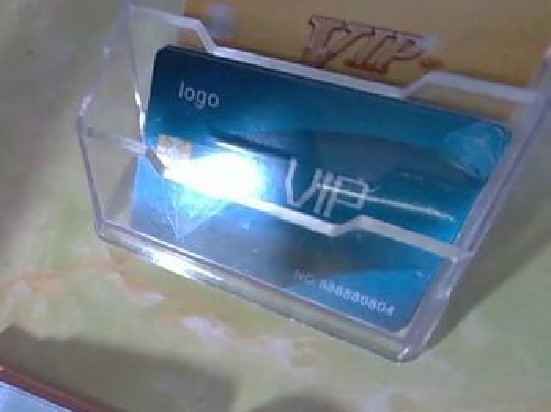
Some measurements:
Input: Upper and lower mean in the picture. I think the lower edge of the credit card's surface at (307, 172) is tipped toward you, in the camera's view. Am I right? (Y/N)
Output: N
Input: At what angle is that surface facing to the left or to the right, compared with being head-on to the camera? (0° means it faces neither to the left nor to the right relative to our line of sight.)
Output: 18 deg left
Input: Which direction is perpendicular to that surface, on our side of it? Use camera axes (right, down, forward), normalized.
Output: [-0.33, 0.30, -0.89]
